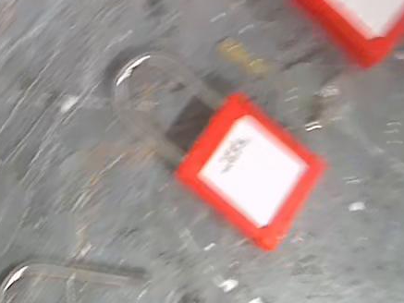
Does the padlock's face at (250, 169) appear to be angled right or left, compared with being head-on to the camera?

Right.

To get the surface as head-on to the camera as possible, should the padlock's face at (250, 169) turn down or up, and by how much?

Turn it 6° down.

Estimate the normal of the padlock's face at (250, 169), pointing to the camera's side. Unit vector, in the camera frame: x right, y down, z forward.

[0.08, -0.12, -0.99]

